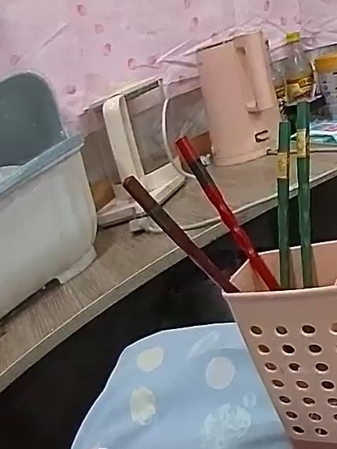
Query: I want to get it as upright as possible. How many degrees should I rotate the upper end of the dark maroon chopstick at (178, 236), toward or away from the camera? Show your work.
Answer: Ends: upper (125, 177); lower (234, 294)
Axis, lower to upper (right, down, forward): (-0.68, -0.68, -0.27)
Up: (-0.39, -0.87, -0.29)
Result: 0 degrees
